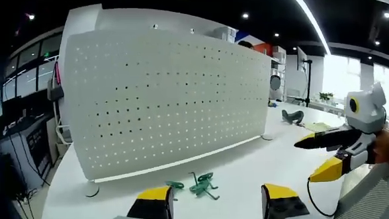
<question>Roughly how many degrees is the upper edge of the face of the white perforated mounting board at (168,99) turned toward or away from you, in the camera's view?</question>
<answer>7 degrees toward me</answer>
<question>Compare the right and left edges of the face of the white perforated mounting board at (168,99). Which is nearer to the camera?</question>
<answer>The left edge</answer>
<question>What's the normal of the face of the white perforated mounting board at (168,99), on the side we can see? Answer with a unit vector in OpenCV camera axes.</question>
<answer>[0.48, 0.18, -0.86]</answer>
